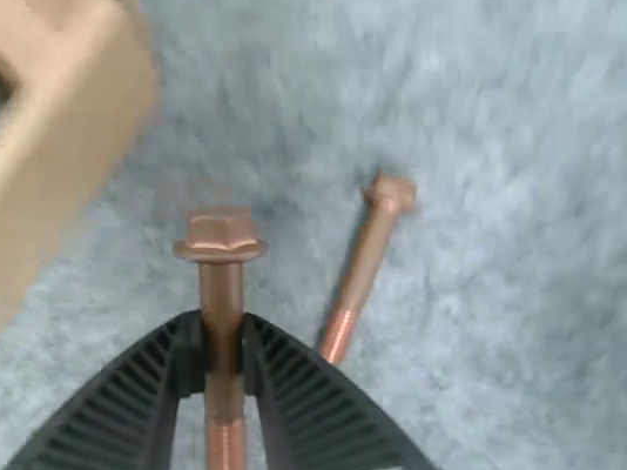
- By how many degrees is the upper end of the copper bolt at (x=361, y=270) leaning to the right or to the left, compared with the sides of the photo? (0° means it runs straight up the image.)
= 20° to the right
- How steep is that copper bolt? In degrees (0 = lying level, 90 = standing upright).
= 4°
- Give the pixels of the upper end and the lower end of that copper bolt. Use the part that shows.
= (x=396, y=176) and (x=328, y=362)
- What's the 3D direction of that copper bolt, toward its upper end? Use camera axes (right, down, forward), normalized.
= [0.34, -0.94, 0.01]
